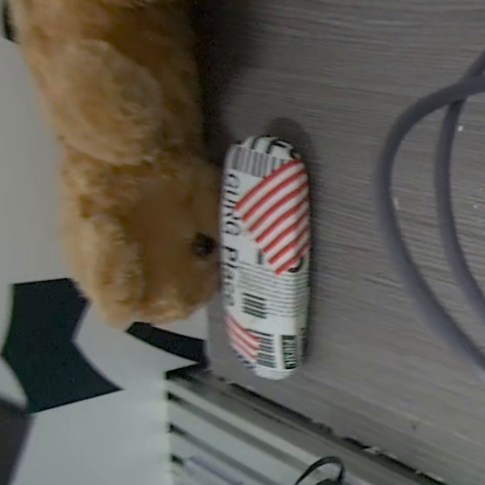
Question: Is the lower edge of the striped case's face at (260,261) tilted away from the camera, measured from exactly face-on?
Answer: Yes.

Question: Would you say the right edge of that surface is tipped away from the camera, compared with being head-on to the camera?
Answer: No.

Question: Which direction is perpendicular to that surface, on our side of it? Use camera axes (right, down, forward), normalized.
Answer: x=-0.69, y=0.25, z=-0.68

